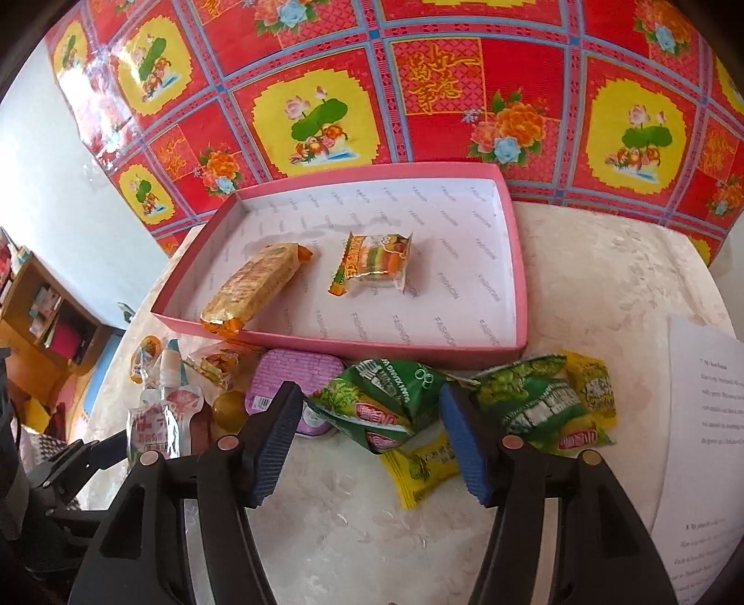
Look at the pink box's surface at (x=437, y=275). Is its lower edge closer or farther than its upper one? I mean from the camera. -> Closer.
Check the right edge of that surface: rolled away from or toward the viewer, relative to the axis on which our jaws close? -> Toward.
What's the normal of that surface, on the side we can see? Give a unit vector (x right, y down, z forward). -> x=-0.22, y=-0.57, z=-0.79
